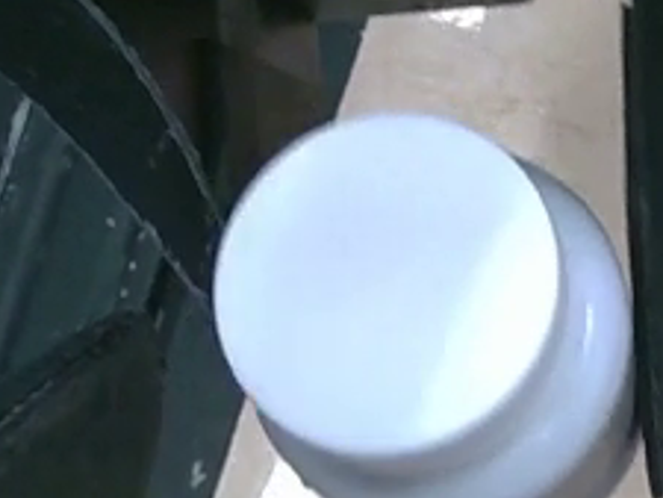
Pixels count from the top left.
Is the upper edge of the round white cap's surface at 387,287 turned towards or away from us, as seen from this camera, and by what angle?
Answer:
away from us by 13 deg
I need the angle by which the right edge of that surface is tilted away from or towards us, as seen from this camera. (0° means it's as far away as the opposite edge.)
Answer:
towards us by 14 deg
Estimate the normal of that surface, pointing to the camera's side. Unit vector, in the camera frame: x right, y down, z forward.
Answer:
(-0.27, -0.25, -0.93)
